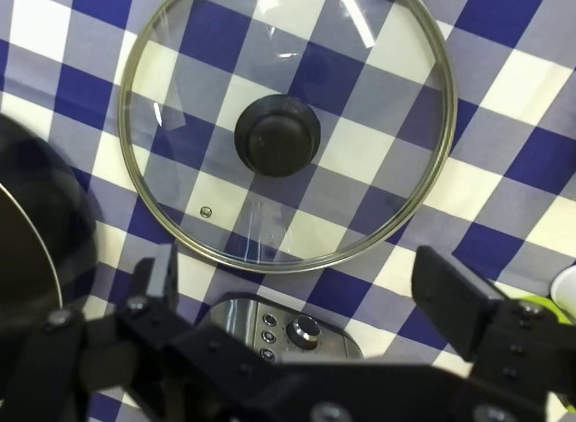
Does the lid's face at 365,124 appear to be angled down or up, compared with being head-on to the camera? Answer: down
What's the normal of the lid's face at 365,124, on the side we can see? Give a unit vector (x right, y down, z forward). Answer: (0.02, 0.39, -0.92)
